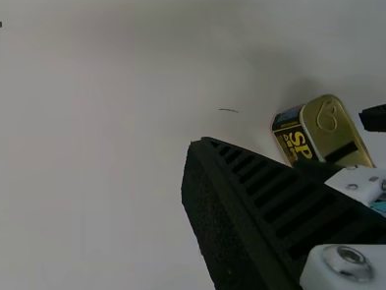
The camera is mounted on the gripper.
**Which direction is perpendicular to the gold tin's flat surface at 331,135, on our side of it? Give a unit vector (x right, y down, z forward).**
(0.40, -0.12, -0.91)

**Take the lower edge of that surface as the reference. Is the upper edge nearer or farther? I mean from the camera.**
farther

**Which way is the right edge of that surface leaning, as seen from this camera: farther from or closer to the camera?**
farther

